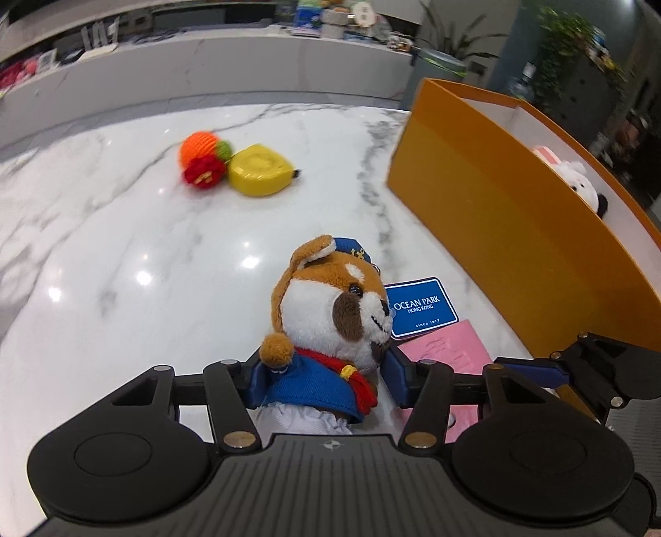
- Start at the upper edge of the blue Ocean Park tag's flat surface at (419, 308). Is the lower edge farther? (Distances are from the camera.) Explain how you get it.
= Normal (right, down, forward): x=0.14, y=-0.65, z=-0.75
Result: no
